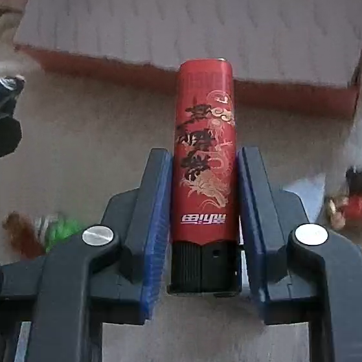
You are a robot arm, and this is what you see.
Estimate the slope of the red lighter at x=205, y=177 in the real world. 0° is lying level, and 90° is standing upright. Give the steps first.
Ends: upper x=206, y=59; lower x=204, y=294
Axis, lower to upper (right, down, forward): x=0.04, y=-0.90, z=0.44
Up: x=-0.20, y=-0.55, z=-0.81
Result: 8 degrees
